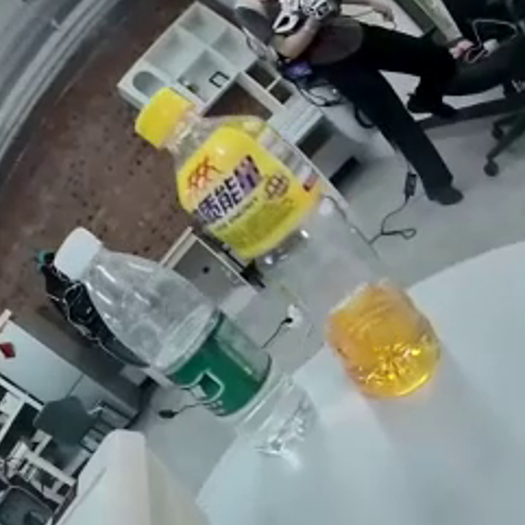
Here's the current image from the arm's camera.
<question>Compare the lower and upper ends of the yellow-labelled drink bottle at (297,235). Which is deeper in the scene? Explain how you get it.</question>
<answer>Ends: upper (147,104); lower (415,389)
Axis, lower to upper (right, down, forward): [-0.68, -0.67, -0.29]
Result: the lower end</answer>
